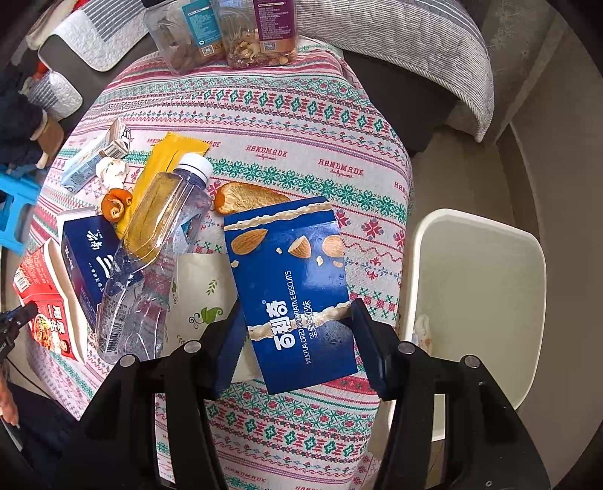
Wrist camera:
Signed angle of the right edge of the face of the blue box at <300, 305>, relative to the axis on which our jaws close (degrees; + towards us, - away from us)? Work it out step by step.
Normal (right, down, forward): [0.11, 0.07, -0.99]
Line between the fingertips: [1.00, 0.00, 0.00]
Result: -6
